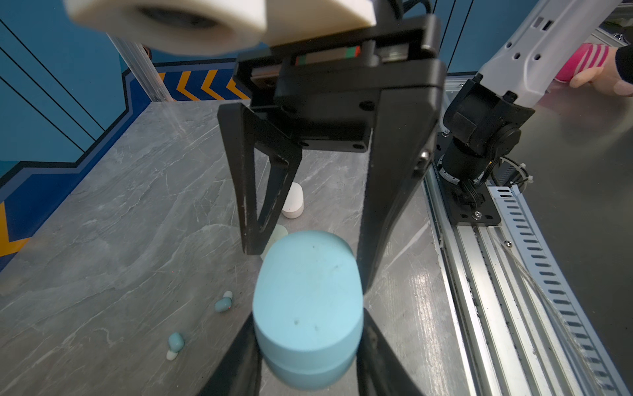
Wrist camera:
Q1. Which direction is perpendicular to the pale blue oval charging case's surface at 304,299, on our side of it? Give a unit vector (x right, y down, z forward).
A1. x=-0.03, y=-0.79, z=-0.61

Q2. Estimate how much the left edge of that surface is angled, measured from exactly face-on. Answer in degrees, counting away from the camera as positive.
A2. 4

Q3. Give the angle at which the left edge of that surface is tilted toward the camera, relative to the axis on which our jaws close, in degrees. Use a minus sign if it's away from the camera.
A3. -3

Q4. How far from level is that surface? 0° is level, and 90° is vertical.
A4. 16°

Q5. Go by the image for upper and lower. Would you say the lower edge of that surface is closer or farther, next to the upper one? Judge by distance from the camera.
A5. Closer

